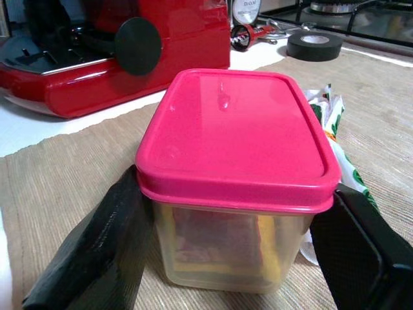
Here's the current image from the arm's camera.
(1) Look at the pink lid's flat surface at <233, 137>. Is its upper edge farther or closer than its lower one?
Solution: Farther.
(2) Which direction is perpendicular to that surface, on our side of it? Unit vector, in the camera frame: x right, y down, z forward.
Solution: (0.02, -0.82, -0.56)
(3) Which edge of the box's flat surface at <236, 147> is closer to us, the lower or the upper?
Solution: Lower.
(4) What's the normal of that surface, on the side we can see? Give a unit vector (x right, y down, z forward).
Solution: (0.01, -0.83, -0.56)
